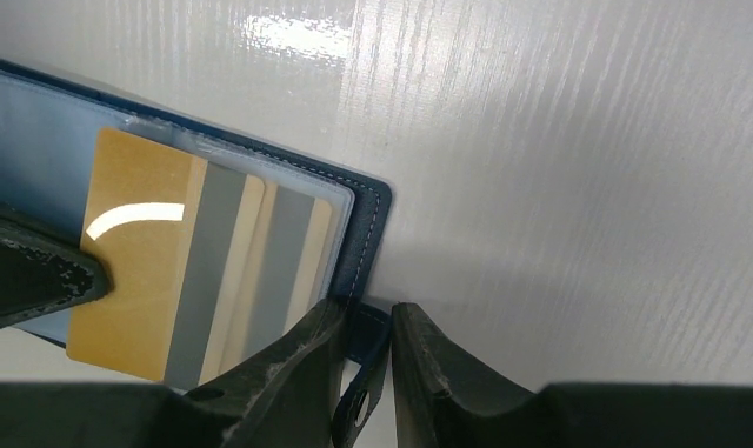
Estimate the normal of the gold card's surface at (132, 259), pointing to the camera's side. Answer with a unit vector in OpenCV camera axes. x=-0.11, y=0.17, z=-0.98
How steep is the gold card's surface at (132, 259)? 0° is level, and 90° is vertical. 5°
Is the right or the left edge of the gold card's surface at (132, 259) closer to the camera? the right edge
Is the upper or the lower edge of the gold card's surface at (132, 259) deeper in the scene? the lower edge
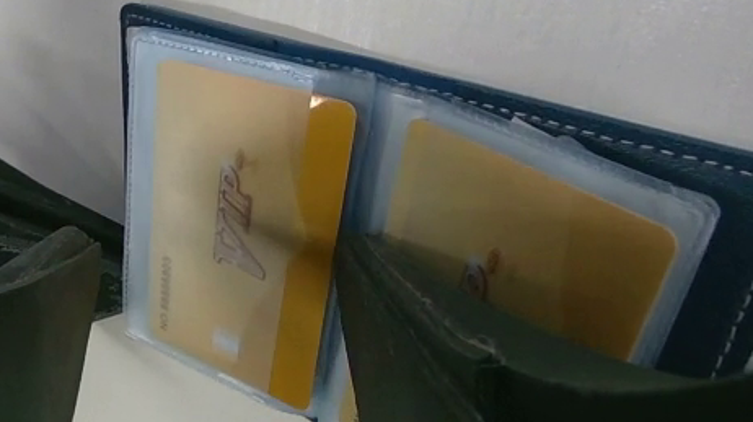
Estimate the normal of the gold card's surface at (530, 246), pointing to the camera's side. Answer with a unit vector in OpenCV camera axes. x=-0.49, y=0.23, z=-0.84
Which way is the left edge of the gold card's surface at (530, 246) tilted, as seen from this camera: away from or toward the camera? away from the camera
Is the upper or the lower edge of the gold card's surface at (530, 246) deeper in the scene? the lower edge
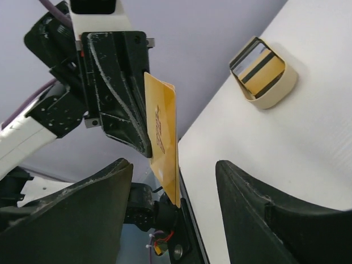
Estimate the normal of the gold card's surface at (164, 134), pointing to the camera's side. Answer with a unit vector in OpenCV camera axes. x=-0.89, y=0.19, z=-0.42
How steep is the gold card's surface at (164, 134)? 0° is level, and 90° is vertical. 36°
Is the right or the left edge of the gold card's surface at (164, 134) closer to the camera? the right edge
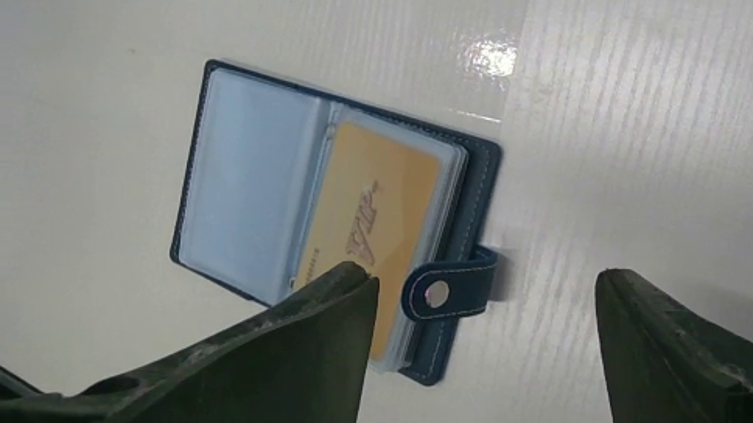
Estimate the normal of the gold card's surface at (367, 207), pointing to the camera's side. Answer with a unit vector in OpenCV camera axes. x=-0.61, y=0.02, z=-0.79
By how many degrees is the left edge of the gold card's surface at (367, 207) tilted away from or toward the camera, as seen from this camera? 38° away from the camera
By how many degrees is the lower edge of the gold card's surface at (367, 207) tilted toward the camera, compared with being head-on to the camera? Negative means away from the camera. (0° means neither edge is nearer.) -1
